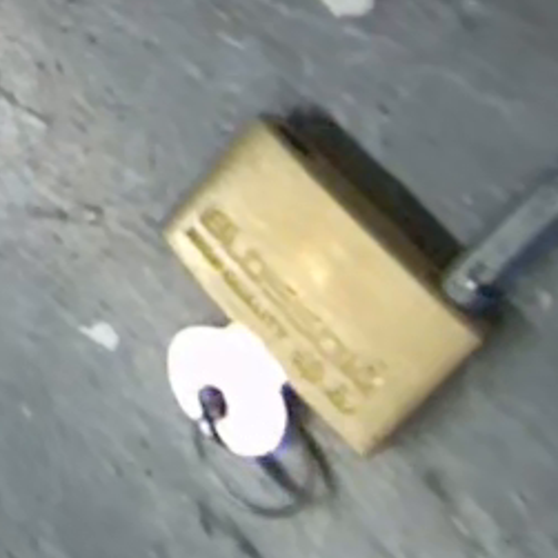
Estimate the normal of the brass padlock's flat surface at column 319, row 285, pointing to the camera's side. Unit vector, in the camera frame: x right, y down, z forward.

x=-0.40, y=0.10, z=-0.91

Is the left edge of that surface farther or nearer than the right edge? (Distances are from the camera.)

farther

